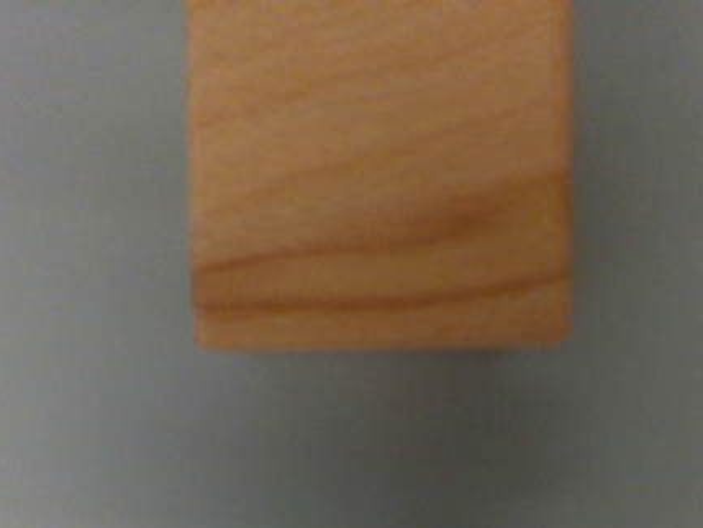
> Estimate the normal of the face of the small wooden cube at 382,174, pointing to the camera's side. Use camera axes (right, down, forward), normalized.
[-0.02, -0.06, -1.00]
